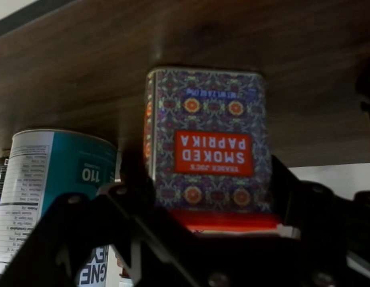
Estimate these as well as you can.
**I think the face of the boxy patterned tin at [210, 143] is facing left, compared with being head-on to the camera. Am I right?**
No.

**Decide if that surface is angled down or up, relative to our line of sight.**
Up.

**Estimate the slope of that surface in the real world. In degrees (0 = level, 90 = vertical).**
89°.

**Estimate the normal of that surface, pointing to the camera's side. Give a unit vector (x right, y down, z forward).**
[0.21, -0.29, -0.93]

